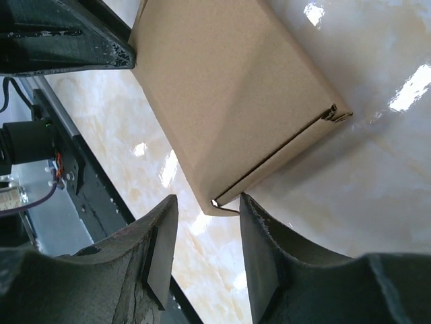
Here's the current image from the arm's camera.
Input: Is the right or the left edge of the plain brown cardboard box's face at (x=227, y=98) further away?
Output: Left
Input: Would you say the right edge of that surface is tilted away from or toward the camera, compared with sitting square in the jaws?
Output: Toward
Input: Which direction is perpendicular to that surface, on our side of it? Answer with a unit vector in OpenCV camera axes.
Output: [-0.66, 0.16, -0.74]
